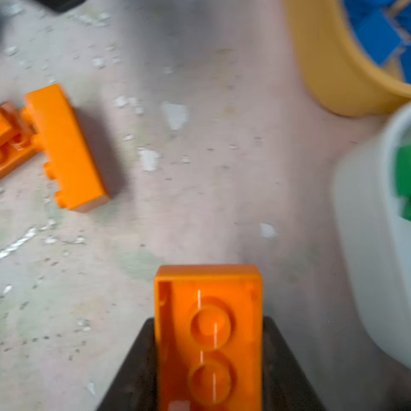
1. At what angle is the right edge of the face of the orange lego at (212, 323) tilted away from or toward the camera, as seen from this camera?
Away by 4 deg
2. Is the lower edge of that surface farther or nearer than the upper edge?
Farther
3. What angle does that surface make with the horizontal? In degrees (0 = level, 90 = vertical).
14 deg
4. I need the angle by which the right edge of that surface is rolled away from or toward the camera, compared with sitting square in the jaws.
Away by 2 deg
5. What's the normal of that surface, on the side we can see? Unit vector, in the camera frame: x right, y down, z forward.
x=0.05, y=0.10, z=-0.99
